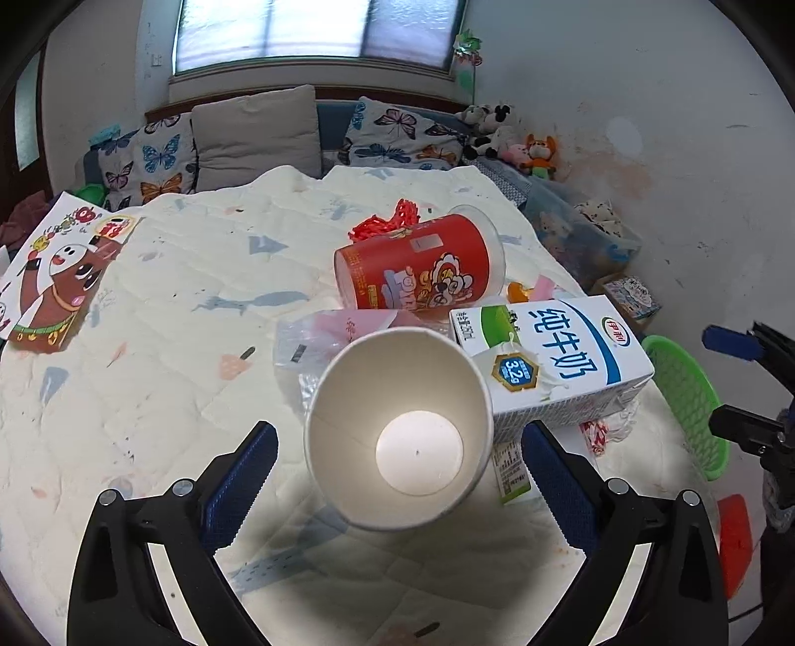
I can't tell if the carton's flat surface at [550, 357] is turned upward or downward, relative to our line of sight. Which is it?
upward

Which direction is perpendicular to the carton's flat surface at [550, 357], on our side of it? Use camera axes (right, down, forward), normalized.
[-0.05, -0.69, -0.72]

